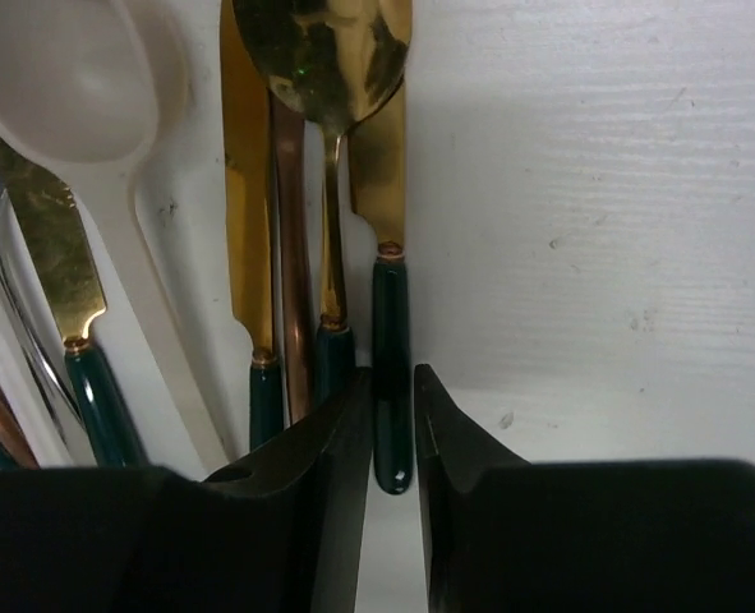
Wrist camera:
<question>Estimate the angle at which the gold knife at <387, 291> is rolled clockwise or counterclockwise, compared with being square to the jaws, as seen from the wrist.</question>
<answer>CCW by 1°</answer>
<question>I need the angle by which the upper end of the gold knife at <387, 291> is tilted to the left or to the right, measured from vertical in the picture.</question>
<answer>left by 3°</answer>
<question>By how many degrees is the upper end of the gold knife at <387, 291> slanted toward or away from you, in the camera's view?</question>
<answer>toward by 24°</answer>
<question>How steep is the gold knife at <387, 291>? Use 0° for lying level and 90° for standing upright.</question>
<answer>3°</answer>
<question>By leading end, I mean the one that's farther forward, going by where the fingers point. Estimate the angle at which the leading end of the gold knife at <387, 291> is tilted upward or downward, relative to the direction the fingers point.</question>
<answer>up by 62°</answer>
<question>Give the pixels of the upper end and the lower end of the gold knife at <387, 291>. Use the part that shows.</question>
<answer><377, 84> and <398, 493></answer>
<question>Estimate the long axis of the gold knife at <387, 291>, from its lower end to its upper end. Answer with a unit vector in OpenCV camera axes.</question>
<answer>(-0.06, -0.93, -0.37)</answer>
